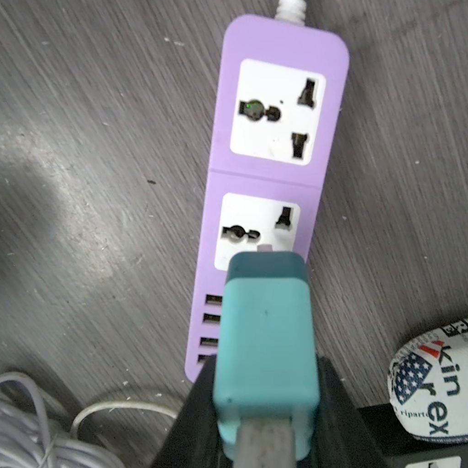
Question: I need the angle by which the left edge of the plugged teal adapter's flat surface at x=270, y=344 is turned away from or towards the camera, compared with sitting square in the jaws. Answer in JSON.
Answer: {"direction": "towards", "degrees": 6}

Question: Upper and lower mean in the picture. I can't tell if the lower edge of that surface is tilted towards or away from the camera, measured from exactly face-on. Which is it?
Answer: Towards.

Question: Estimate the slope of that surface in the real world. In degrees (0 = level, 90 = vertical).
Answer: 63 deg.

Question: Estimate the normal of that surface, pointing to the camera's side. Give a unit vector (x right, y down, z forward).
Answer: (0.01, -0.65, -0.76)

